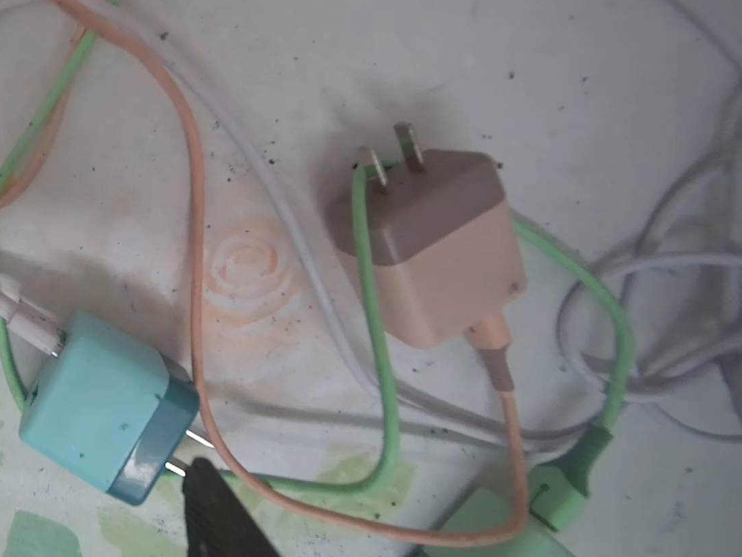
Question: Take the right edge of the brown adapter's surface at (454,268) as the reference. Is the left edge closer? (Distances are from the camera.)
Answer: yes

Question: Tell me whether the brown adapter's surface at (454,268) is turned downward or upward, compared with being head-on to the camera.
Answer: down

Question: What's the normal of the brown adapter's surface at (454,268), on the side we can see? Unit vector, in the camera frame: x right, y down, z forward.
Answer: x=0.60, y=0.30, z=-0.74

